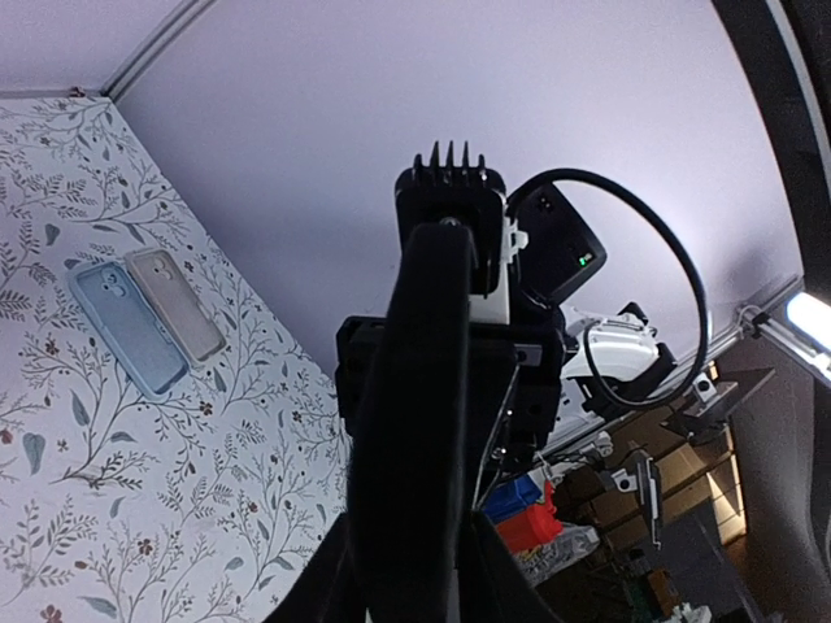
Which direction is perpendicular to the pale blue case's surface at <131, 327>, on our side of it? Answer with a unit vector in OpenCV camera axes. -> [0.84, -0.49, -0.22]
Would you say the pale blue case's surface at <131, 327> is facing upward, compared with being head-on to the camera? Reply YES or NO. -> YES
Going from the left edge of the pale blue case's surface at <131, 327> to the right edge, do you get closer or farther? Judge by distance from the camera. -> farther
